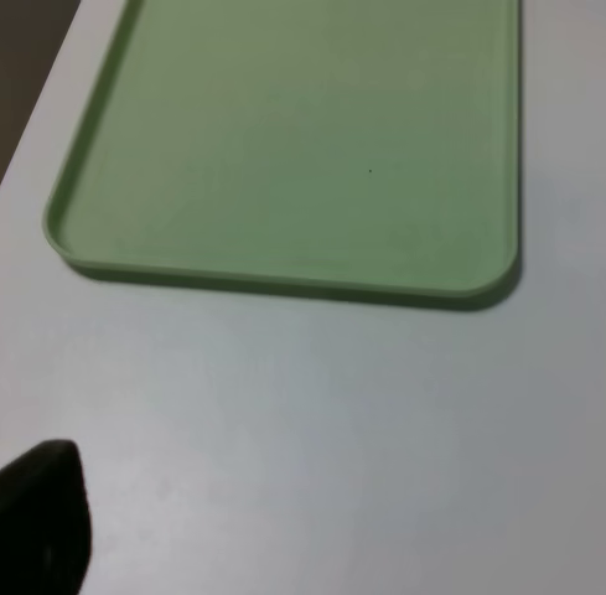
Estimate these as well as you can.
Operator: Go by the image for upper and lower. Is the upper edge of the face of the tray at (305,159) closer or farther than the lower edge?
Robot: farther
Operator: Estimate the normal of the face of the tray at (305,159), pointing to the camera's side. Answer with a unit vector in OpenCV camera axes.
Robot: x=-0.09, y=-0.50, z=-0.86
